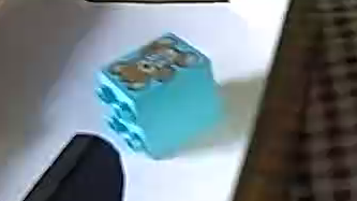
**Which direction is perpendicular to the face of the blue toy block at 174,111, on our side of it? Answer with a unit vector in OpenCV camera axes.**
[0.50, 0.35, -0.79]

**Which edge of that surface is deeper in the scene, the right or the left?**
right

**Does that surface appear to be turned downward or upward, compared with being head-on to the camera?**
down

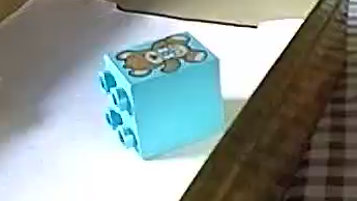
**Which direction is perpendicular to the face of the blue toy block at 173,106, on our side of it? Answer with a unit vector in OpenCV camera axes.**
[0.39, 0.32, -0.87]

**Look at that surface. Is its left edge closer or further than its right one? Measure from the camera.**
closer

